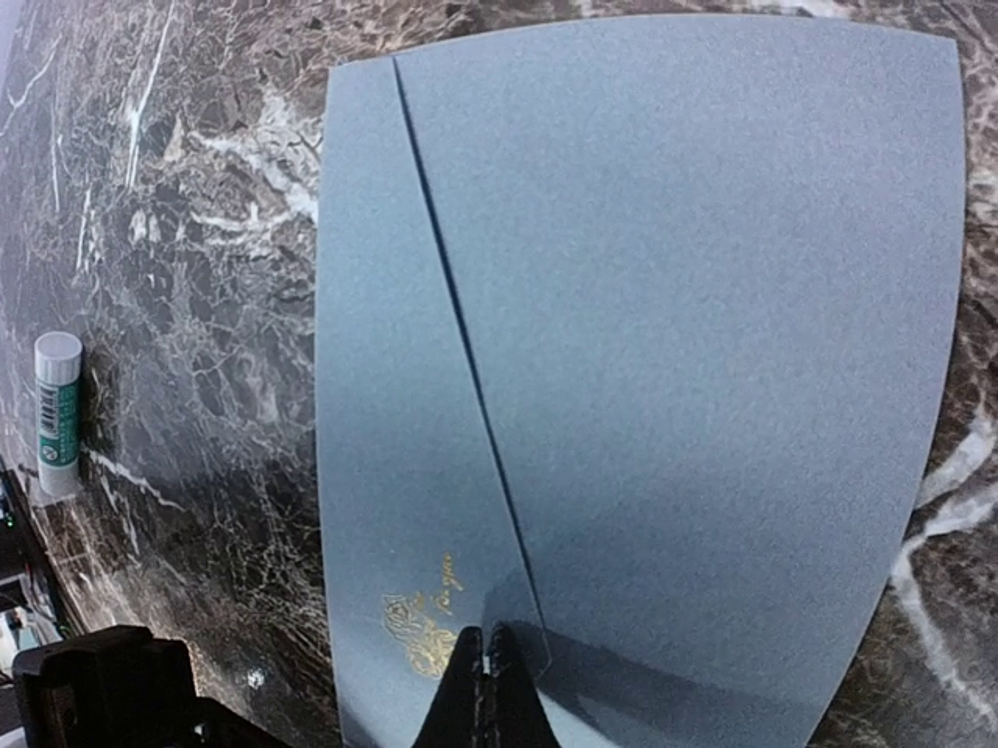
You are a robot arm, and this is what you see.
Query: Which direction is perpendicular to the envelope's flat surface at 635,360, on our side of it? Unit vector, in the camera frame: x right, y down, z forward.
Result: [-0.49, 0.13, -0.86]
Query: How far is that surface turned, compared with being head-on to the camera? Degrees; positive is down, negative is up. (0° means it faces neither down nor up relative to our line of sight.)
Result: 6
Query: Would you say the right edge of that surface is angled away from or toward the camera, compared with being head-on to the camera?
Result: toward
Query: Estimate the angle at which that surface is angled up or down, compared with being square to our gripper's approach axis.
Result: up by 17°
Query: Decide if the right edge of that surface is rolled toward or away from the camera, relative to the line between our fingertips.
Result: toward
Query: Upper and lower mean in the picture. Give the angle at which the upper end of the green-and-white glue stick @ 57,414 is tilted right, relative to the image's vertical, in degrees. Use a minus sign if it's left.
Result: -1
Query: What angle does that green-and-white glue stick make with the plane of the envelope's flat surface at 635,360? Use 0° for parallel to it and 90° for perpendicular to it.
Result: 0°
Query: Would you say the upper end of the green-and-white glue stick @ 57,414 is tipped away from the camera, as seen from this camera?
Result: no
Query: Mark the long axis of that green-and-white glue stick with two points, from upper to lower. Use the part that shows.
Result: 57,332 and 62,495
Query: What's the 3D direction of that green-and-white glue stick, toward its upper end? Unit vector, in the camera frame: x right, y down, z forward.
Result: [0.41, -0.83, -0.37]
